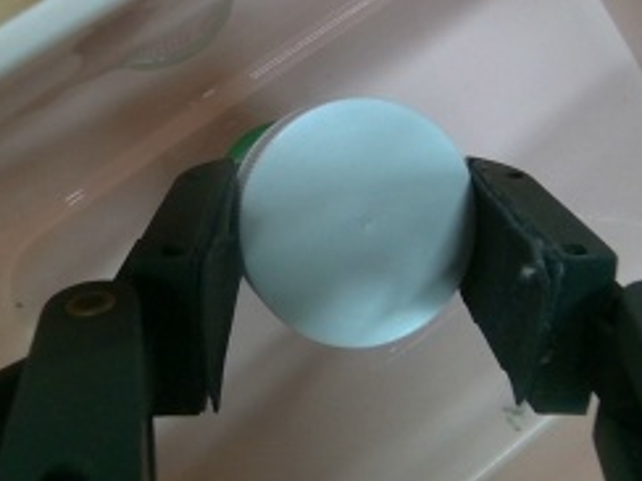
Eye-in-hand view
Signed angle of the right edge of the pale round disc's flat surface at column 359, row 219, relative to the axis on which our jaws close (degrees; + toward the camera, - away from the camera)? -6
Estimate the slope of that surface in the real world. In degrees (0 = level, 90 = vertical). 4°.
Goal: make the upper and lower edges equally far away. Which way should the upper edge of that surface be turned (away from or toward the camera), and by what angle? Turn it away from the camera by 4°.
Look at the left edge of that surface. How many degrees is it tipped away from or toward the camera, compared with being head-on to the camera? Toward by 12°.
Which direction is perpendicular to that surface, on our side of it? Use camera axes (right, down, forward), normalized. x=0.14, y=0.10, z=-0.98
